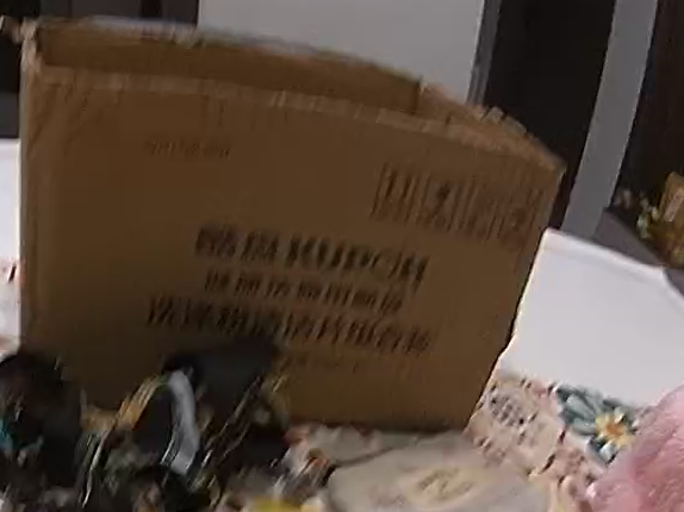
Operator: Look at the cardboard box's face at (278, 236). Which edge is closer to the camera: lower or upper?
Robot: Upper.
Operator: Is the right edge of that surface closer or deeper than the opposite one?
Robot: Deeper.
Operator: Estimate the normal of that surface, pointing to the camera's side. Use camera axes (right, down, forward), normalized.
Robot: x=0.31, y=0.45, z=-0.84
